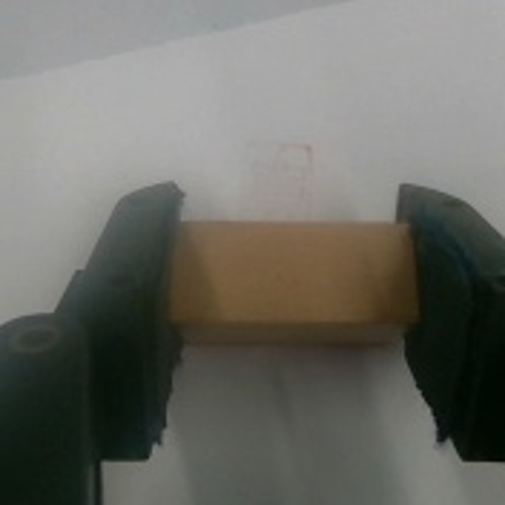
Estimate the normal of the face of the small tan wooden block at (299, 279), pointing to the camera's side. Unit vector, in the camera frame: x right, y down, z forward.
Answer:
[0.05, -0.31, -0.95]
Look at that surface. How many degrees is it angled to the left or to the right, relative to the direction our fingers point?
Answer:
1 degree right
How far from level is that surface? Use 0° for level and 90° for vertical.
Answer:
3 degrees
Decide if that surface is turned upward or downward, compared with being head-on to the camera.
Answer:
up
